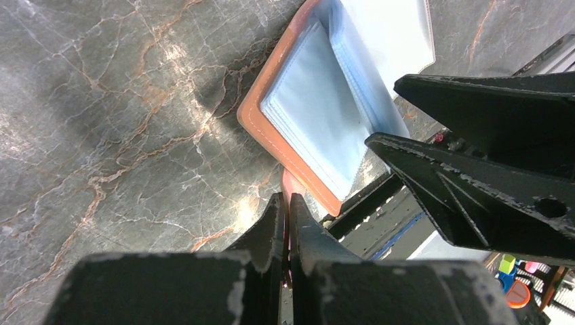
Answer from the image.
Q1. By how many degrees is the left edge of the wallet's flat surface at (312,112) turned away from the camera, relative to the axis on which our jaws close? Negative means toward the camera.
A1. -39

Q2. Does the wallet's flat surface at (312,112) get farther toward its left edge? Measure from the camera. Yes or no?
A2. No

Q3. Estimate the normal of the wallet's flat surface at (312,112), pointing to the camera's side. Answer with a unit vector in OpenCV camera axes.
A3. x=0.62, y=0.11, z=-0.77

